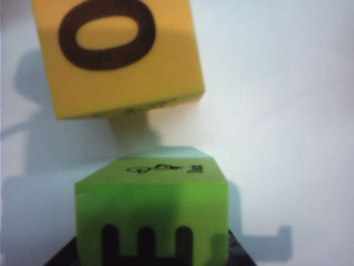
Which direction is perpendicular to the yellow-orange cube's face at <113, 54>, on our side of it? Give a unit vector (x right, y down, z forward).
(-0.05, 0.07, -1.00)
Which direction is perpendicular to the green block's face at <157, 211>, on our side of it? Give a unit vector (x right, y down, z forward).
(-0.04, 0.07, -1.00)
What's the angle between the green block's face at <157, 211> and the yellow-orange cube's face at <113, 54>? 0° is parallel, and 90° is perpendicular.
1°
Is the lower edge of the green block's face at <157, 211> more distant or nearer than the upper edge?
More distant
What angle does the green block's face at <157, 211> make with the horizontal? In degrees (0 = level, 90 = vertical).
1°
